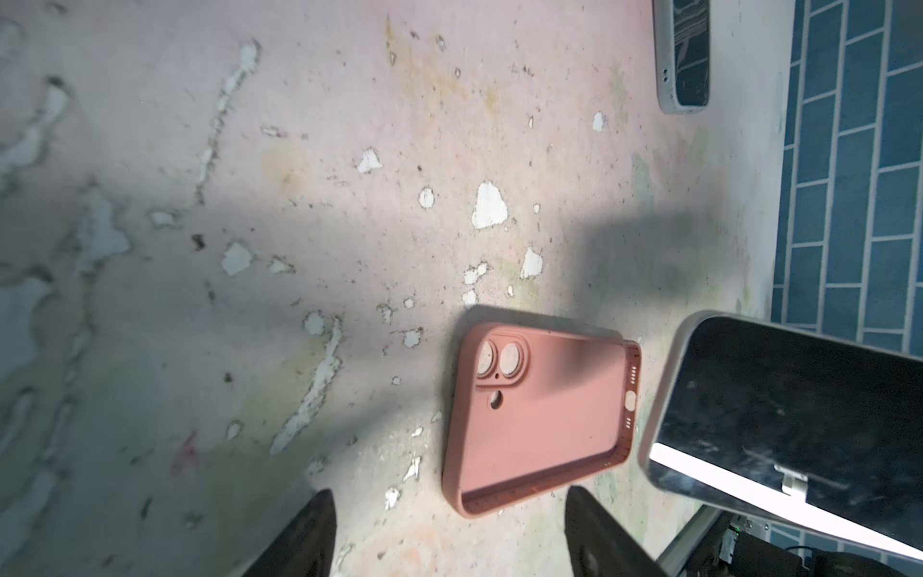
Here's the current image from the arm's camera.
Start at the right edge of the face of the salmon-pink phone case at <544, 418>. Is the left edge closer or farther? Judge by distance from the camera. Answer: Closer.
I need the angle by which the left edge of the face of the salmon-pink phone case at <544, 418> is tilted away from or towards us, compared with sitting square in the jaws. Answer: Towards by 36°.
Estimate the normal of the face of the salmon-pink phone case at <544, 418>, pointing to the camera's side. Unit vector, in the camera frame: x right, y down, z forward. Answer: [0.63, 0.00, -0.78]
